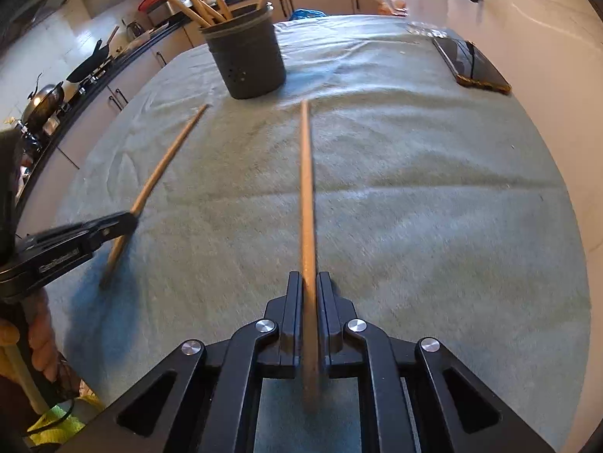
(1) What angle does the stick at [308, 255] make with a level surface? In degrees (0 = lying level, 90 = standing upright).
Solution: 1°
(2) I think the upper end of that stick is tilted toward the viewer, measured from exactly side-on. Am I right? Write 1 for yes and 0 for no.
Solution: 0
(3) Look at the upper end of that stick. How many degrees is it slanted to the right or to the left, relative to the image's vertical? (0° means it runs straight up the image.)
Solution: 1° left
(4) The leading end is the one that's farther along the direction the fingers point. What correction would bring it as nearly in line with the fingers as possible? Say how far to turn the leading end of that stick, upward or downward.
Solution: turn it 44° down
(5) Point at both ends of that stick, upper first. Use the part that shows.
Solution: [304, 100] and [311, 409]
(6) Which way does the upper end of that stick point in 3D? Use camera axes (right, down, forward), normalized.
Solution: [-0.01, -0.87, 0.49]
